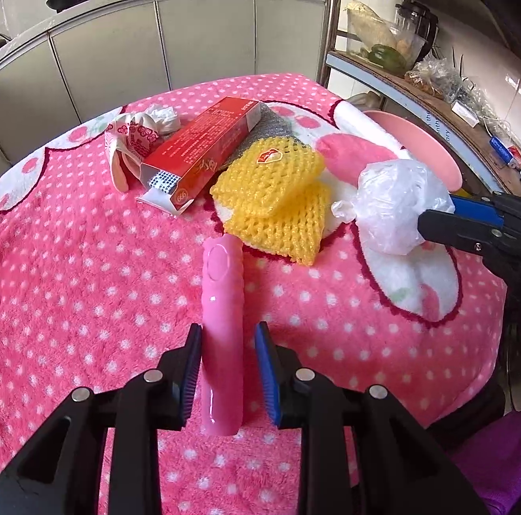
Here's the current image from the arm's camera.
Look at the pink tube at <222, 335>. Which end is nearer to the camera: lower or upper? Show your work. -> Ends: upper <223, 233>; lower <222, 435>
Axis, lower to upper (right, down, forward): [-0.06, -0.90, 0.44]
Result: lower
